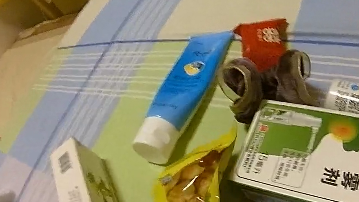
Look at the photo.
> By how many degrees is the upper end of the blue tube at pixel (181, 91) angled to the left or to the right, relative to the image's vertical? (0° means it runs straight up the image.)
to the right by 30 degrees
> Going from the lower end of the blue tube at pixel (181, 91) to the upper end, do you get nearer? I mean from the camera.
no
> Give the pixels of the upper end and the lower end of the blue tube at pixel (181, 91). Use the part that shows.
(220, 25) and (144, 158)
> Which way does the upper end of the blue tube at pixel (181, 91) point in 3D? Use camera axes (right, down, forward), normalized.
(0.37, -0.67, 0.65)
